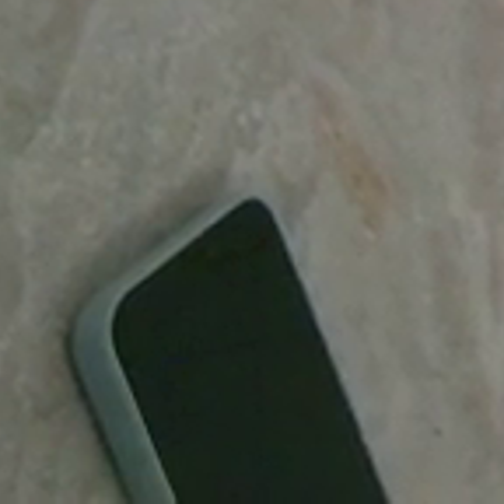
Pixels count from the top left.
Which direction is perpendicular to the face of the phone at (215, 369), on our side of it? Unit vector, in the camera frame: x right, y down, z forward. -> (0.76, -0.17, -0.63)
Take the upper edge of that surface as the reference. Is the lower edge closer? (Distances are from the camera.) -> Yes.
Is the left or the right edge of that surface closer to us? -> Left.
